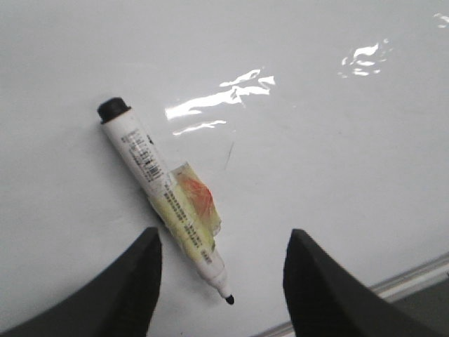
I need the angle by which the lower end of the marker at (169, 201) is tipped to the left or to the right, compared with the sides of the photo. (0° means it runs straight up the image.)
to the right by 33°

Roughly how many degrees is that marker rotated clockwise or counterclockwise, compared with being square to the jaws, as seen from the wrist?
counterclockwise by 30°

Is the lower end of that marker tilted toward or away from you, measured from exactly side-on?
away from me

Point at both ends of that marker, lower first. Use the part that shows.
(234, 302) and (104, 102)

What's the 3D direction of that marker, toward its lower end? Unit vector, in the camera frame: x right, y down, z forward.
[0.46, 0.81, 0.36]

